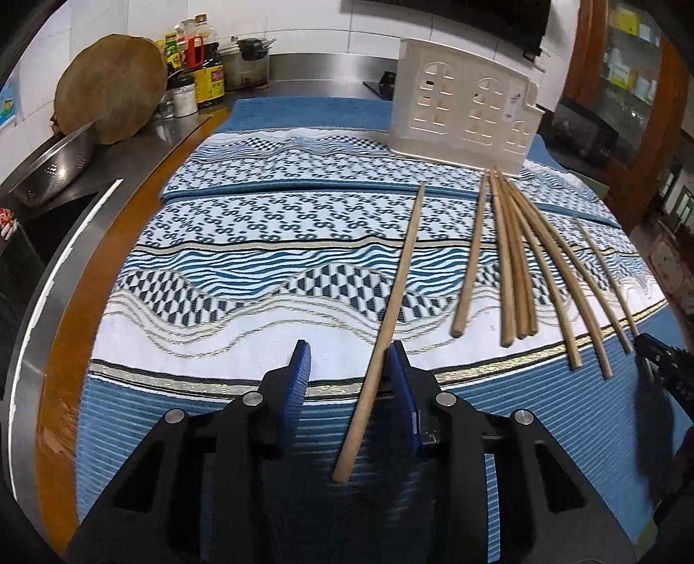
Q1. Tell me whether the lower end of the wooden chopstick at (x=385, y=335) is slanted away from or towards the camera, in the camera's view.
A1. Towards the camera.

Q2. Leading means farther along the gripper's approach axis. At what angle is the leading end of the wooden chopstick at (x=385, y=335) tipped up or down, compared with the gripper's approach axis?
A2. Up by 34°.

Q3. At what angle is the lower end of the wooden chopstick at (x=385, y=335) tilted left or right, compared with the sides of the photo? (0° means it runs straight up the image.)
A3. Left by 16°.

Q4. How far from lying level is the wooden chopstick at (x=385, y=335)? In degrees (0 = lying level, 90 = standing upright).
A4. 1°.

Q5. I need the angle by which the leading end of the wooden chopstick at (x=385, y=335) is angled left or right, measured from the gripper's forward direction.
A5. Right by 21°.

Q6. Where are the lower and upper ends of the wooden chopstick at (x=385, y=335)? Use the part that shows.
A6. (x=338, y=482) and (x=422, y=183)

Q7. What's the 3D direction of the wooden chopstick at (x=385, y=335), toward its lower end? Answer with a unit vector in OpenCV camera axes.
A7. x=-0.31, y=0.72, z=-0.62

